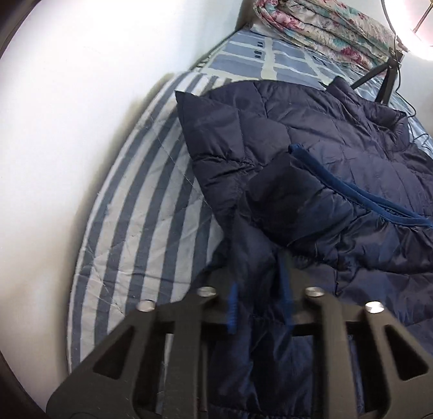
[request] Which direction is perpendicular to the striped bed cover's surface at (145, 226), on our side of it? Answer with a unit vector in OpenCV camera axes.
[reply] x=0.13, y=-0.48, z=-0.87
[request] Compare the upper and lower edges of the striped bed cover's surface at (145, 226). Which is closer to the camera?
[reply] Lower
